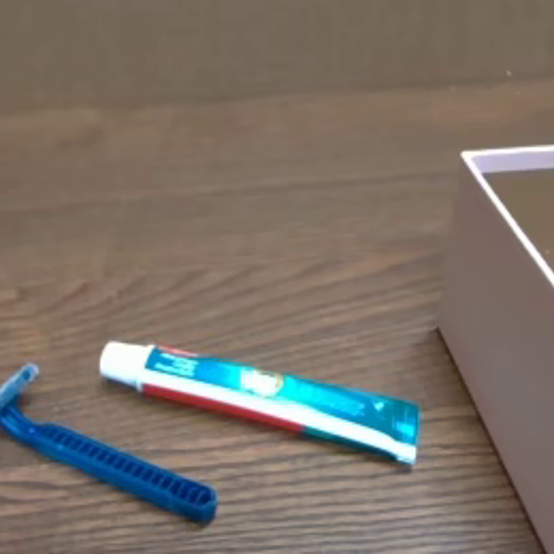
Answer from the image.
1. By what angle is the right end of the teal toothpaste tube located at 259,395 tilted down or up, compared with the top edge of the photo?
Down by 13 degrees
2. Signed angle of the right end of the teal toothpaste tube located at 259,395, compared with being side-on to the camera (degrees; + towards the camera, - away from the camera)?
8
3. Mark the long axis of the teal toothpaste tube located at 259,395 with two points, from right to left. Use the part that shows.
420,433 and 100,358
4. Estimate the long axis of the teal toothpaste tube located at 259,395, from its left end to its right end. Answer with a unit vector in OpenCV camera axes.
x=0.97, y=0.20, z=-0.14
